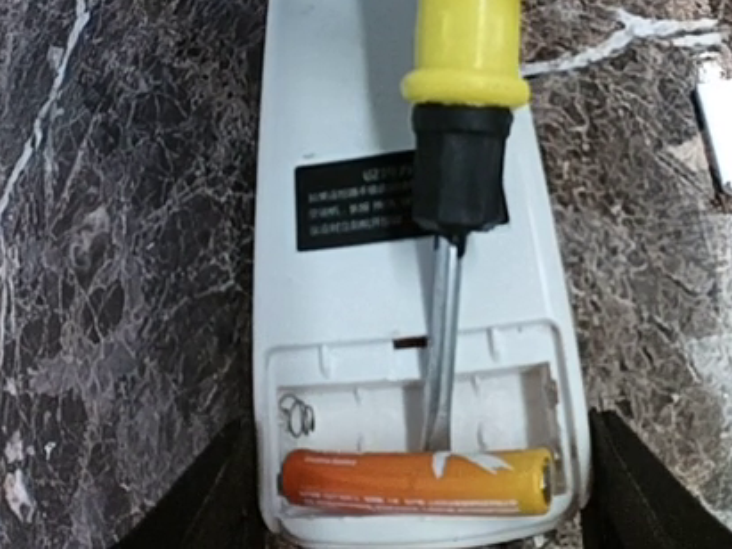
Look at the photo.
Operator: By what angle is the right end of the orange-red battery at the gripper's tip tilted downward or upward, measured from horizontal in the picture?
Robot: 1° downward
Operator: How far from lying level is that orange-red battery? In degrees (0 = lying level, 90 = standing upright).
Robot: 1°
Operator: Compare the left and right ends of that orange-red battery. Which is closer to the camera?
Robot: the right end
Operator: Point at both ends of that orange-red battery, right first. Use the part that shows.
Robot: (551, 483) and (280, 477)
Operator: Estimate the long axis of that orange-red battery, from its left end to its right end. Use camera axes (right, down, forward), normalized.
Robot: [0.97, -0.03, -0.24]
